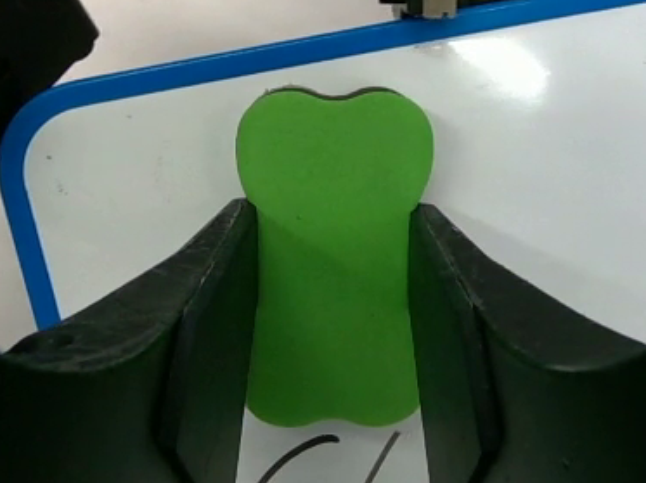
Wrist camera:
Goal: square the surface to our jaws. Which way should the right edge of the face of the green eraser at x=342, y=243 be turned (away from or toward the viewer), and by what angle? turn it toward the viewer by 1 deg
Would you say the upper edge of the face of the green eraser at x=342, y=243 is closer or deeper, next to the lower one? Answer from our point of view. closer
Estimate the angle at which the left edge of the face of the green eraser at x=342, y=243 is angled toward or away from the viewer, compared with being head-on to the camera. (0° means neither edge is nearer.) toward the viewer by 2 deg
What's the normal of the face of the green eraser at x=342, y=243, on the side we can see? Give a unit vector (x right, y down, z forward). [0.00, 0.21, -0.98]
